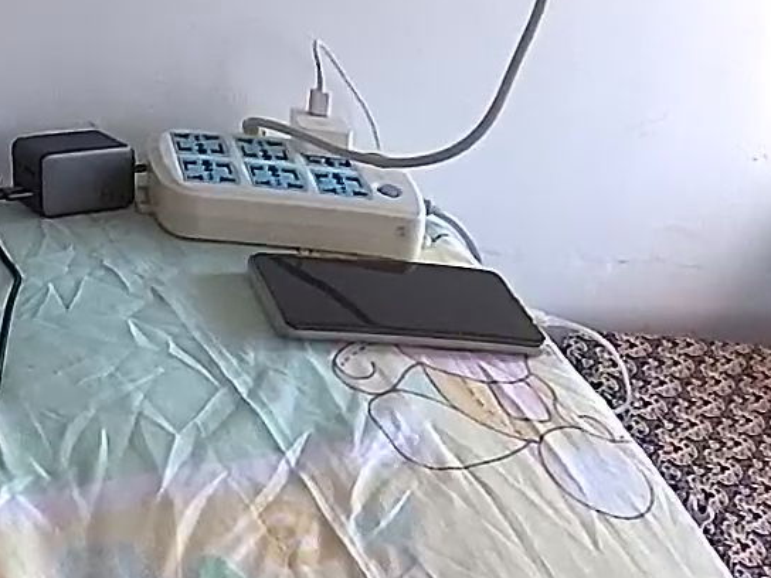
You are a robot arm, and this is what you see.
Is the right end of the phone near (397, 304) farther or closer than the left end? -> Farther
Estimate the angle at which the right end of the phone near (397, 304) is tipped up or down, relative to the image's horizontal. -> Down by 4°
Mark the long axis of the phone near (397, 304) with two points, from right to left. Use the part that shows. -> (543, 318) and (249, 295)
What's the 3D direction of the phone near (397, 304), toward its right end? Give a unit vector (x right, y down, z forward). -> [0.91, 0.02, 0.42]
